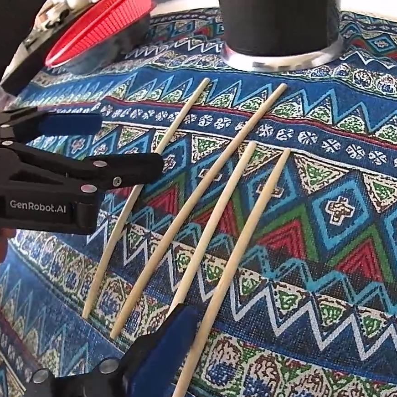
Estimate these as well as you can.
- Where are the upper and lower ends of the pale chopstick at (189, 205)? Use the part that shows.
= (285, 84) and (112, 339)
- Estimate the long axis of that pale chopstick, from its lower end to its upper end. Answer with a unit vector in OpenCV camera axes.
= x=0.55, y=-0.78, z=0.30
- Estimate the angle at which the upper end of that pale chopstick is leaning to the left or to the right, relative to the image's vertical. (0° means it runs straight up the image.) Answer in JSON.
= {"direction": "right", "degrees": 34}
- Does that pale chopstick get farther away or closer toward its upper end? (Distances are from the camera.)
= Farther away.
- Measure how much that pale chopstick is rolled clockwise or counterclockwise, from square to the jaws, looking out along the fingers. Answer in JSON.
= {"direction": "CW", "degrees": 31}
